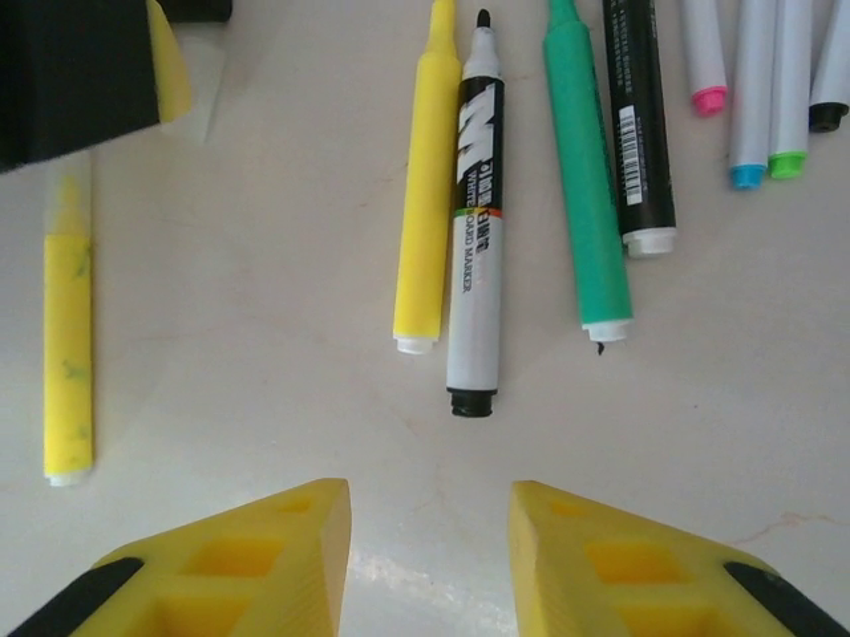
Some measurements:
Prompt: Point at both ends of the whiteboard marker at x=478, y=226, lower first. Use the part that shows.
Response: x=474, y=417 and x=482, y=10

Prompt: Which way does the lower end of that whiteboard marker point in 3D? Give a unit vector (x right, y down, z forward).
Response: (-0.02, 1.00, 0.00)

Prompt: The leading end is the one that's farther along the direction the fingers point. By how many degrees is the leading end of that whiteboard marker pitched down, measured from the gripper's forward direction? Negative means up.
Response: -63

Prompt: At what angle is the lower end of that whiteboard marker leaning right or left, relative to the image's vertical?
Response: Left by 1°

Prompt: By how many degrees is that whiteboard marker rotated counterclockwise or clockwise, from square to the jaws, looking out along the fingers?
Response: Clockwise by 1°

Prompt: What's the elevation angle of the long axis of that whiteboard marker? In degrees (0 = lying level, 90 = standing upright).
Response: 1°

